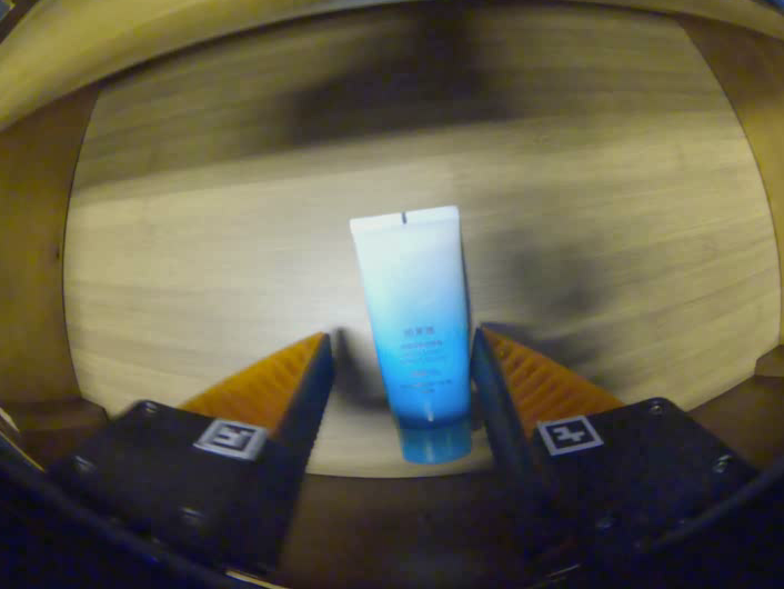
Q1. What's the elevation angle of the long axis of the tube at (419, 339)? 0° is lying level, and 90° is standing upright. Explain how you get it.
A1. Ends: upper (400, 212); lower (438, 463)
Axis, lower to upper (right, down, forward): x=-0.13, y=-0.97, z=-0.21
Up: x=-0.09, y=0.03, z=-1.00
Result: 11 degrees.

